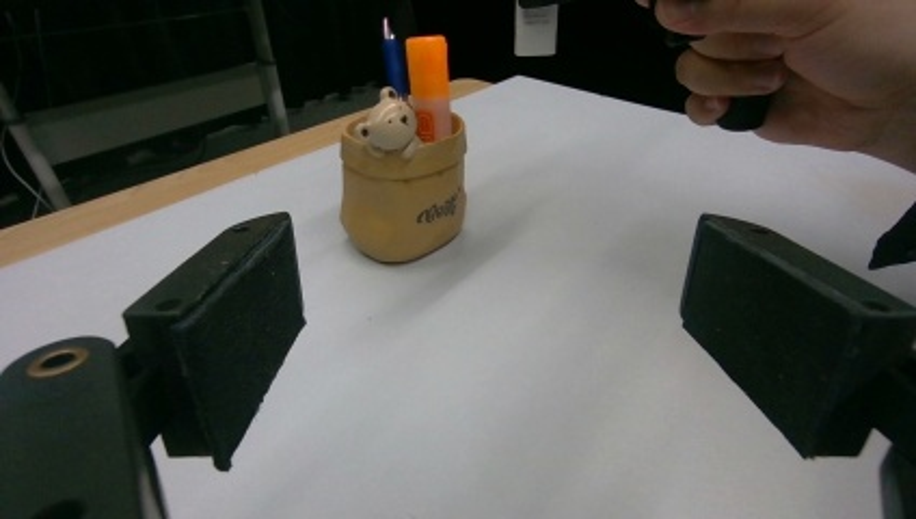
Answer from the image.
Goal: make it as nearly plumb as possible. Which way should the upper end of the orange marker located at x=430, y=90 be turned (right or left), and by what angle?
Turn it right by 4 deg.
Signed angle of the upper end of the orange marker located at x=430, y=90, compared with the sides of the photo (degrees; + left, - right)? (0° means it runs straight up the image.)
5
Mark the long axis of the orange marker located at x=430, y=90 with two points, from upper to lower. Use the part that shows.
x=425, y=36 and x=435, y=141
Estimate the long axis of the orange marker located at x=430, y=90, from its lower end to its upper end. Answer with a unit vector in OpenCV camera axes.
(-0.08, -0.93, -0.36)
